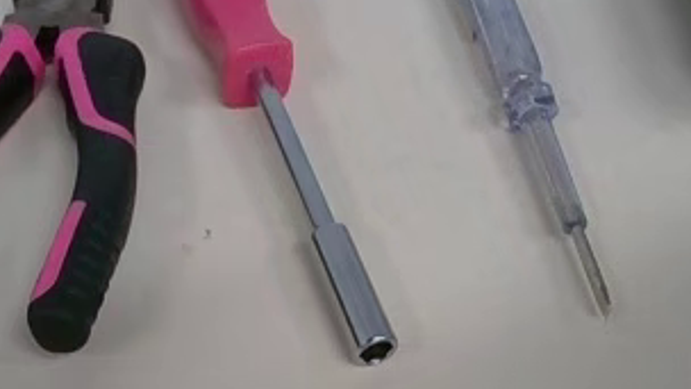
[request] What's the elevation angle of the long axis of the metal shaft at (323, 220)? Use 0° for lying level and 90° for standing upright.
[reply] 3°
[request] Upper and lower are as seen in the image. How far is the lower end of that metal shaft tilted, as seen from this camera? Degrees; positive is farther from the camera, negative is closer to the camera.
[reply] -38
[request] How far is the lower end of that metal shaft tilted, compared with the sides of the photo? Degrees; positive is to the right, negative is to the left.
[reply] 24
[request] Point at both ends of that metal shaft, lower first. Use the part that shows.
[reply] (384, 360) and (258, 72)
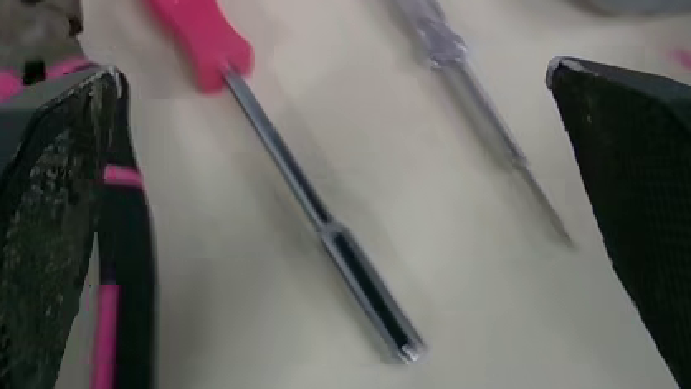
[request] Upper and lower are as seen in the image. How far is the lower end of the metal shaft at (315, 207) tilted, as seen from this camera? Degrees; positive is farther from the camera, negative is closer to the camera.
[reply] -18
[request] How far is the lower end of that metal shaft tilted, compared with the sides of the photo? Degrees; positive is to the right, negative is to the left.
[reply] 33
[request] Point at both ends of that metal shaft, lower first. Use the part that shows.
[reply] (414, 360) and (226, 71)
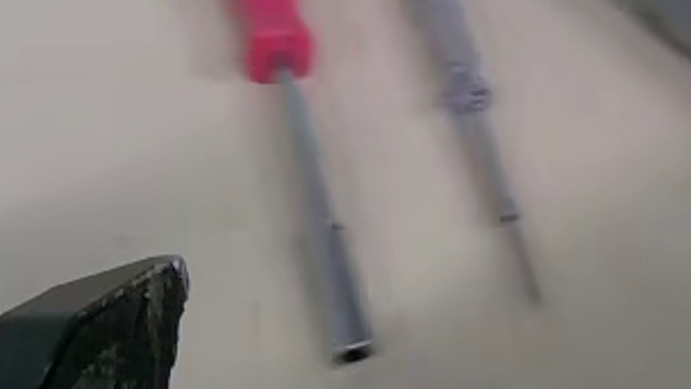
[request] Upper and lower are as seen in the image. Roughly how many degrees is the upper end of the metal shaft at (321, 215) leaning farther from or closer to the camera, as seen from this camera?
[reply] Farther by 38°
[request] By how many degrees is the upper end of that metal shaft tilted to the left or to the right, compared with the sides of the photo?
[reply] Left by 13°
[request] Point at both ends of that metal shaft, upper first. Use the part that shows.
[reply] (288, 69) and (355, 361)
